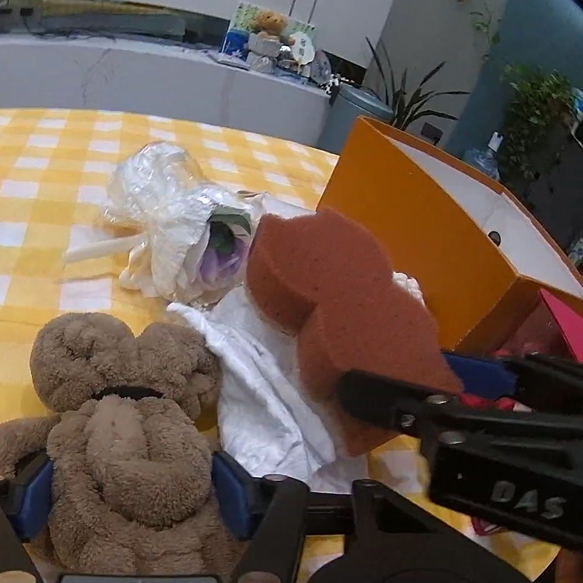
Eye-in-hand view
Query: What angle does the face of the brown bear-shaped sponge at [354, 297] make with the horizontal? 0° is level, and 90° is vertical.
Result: 14°
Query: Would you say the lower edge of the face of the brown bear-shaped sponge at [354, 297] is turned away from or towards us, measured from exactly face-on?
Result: towards us
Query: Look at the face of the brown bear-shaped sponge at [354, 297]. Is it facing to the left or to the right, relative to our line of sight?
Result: to the right
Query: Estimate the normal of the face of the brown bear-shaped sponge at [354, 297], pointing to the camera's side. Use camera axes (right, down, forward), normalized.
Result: (0.32, -0.57, -0.76)
